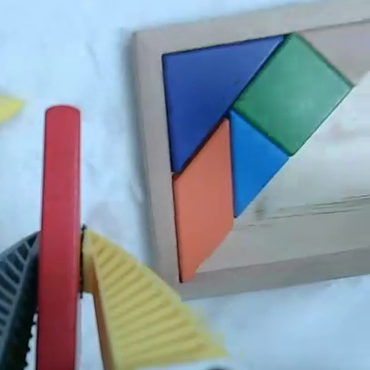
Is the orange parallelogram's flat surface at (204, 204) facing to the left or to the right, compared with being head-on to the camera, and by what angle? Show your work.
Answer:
Normal (right, down, forward): (0.26, 0.32, -0.91)
Result: 19° right
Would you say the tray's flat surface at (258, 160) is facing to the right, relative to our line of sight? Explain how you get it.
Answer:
Normal (right, down, forward): (0.28, 0.32, -0.90)
Result: yes
